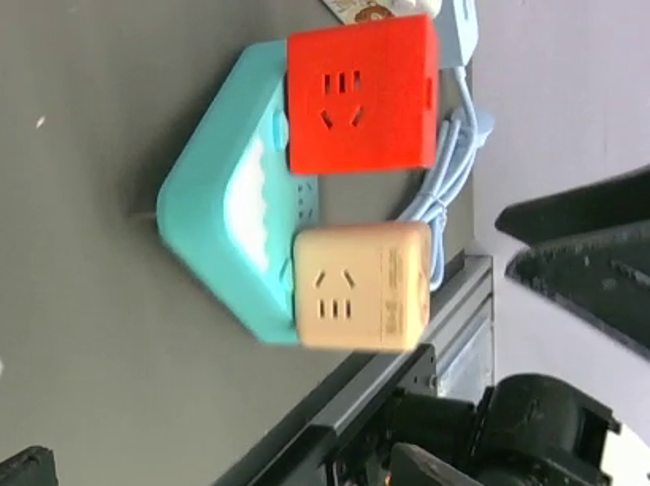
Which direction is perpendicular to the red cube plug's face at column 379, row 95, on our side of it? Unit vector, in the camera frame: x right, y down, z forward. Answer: x=-0.03, y=-0.06, z=-1.00
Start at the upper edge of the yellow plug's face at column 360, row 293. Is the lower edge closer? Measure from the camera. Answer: no
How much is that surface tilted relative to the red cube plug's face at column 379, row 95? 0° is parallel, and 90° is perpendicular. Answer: 15 deg
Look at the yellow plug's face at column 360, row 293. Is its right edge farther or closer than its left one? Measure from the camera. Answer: closer
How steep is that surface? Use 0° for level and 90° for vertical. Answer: 76 deg
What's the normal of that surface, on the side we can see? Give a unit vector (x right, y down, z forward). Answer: x=-0.24, y=0.10, z=-0.96
